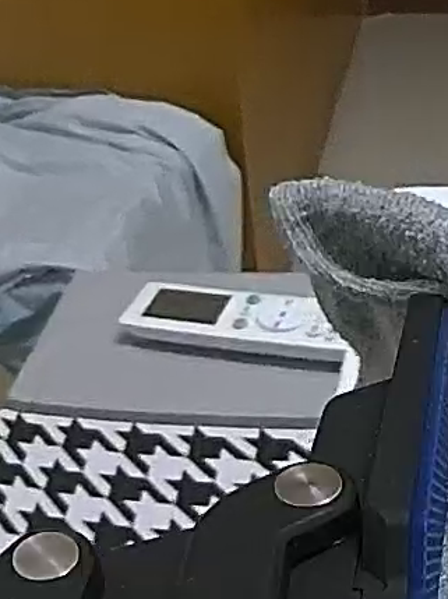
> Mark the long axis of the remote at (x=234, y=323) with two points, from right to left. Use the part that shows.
(x=349, y=337) and (x=119, y=305)
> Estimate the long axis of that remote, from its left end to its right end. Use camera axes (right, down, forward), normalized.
x=0.91, y=0.11, z=-0.40
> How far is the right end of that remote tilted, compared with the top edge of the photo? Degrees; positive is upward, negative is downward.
-8
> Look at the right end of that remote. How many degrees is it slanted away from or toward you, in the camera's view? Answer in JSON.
{"direction": "toward", "degrees": 23}
